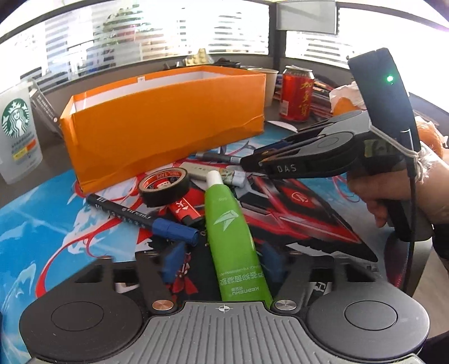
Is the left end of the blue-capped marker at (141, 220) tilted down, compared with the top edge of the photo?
no
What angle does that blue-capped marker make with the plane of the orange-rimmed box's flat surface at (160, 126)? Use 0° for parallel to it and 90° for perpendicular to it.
56°
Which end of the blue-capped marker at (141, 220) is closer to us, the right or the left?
right
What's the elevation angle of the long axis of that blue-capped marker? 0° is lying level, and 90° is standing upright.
1°
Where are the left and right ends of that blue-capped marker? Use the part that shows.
(86, 197) and (198, 240)
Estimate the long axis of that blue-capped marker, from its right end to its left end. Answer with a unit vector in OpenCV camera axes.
(-0.93, -0.20, 0.31)
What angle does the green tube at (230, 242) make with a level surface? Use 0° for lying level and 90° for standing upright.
1°
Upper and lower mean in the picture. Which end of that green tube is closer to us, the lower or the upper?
lower
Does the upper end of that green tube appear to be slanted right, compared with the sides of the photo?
no
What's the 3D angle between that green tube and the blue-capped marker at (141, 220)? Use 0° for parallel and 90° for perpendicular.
58°
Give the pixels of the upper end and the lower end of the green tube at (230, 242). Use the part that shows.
(212, 170) and (250, 312)
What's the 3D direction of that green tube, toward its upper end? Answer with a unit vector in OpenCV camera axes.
(-0.18, -0.57, 0.80)
